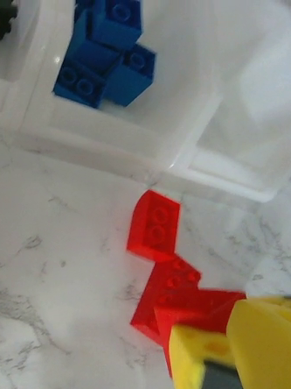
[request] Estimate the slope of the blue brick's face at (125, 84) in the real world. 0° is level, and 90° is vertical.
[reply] 89 degrees.
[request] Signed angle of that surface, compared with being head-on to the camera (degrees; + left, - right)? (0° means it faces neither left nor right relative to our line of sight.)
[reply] 6
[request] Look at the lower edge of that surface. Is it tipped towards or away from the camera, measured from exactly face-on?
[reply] Away.
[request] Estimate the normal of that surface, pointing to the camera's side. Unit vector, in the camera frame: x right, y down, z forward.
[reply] (-0.08, 0.89, -0.45)
